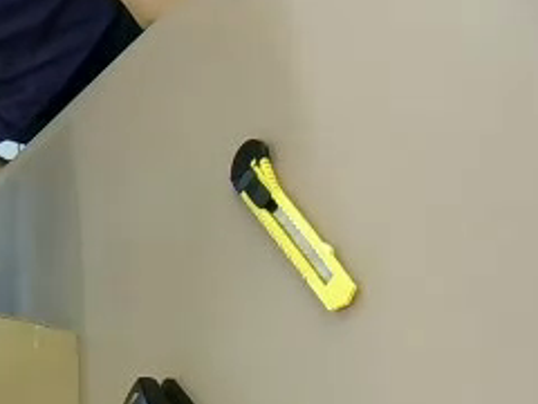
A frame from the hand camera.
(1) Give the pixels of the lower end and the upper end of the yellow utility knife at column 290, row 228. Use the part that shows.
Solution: column 346, row 306 and column 232, row 152
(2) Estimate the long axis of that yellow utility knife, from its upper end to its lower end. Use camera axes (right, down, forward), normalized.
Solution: x=0.47, y=0.61, z=-0.64
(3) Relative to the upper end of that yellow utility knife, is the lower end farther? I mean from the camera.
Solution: no
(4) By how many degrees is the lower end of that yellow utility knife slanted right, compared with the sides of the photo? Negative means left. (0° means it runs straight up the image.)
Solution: 37
